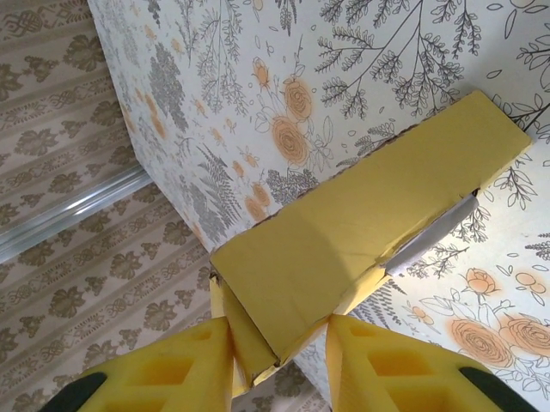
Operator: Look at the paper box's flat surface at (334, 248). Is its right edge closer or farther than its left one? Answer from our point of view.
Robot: Farther.
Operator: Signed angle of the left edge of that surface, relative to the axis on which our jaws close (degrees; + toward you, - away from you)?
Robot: 10
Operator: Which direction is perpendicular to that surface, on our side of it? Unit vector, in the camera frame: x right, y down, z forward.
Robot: (0.15, -0.41, -0.90)
